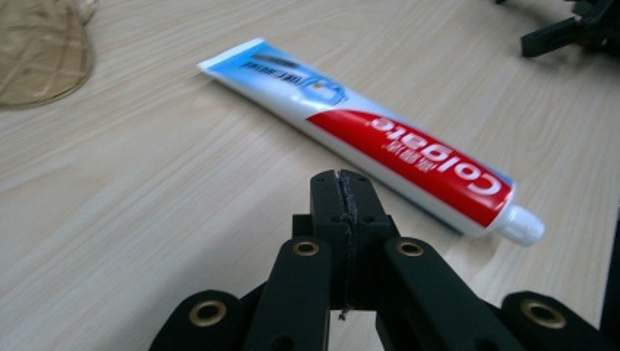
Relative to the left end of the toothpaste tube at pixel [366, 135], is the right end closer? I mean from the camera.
yes

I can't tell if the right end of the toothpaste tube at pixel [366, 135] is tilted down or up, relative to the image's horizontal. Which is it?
down

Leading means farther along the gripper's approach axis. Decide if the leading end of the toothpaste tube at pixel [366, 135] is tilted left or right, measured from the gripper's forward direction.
left

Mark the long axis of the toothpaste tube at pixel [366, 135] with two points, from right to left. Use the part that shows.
[539, 237] and [209, 43]

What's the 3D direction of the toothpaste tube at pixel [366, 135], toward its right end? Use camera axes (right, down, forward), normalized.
x=0.81, y=0.53, z=-0.26

